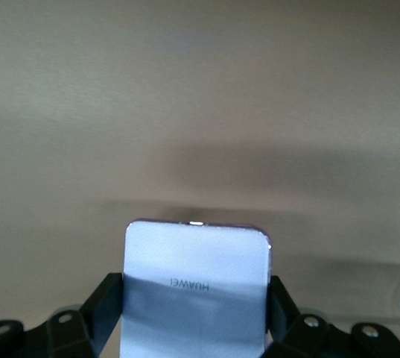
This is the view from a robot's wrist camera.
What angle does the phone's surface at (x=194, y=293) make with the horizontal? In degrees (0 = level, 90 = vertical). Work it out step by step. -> Normal (right, down, forward): [-0.23, -0.05, -0.97]
Up: [-0.03, 0.16, -0.99]
Result: 17°
